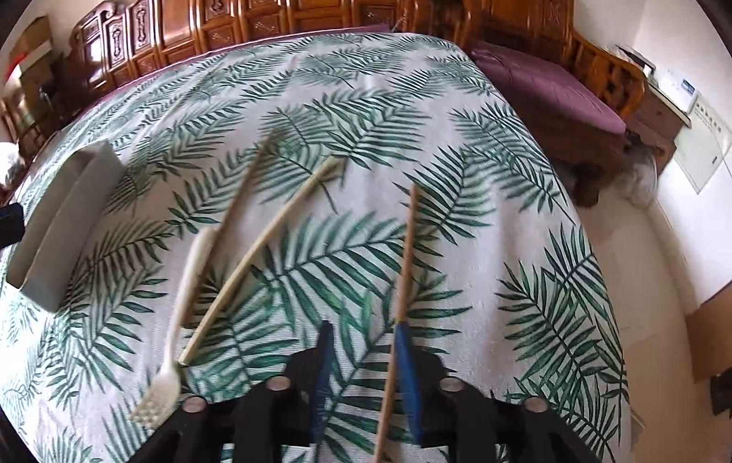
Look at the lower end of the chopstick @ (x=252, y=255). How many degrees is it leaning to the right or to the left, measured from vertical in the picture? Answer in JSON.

{"direction": "left", "degrees": 36}

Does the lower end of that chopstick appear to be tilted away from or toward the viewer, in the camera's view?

toward

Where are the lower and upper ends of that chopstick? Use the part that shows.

(x=180, y=364) and (x=335, y=153)

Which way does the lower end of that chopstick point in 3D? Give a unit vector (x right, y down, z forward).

[-0.43, 0.72, -0.54]

